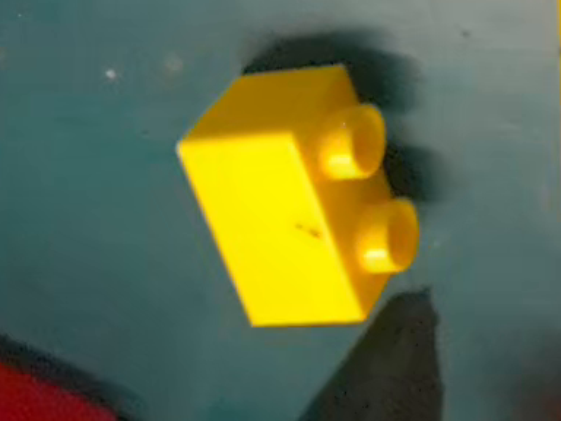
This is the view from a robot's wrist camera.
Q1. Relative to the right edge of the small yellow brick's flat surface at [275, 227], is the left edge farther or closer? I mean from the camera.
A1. Farther

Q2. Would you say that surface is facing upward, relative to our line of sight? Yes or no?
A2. No

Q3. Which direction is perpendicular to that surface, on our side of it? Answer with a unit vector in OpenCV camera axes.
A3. x=-0.43, y=0.65, z=-0.63

